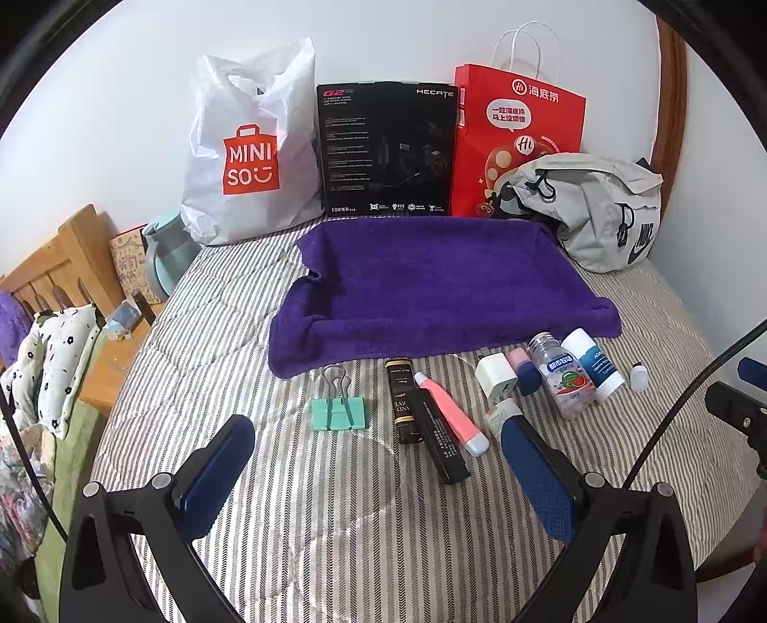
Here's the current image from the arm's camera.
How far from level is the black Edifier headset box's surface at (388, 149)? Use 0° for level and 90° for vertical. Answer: 90°
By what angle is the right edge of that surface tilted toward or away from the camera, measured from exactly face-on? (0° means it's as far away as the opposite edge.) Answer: 2° away
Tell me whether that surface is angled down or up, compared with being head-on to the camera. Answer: down
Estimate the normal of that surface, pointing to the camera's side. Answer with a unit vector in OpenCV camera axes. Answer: x=0.02, y=0.68, z=-0.74
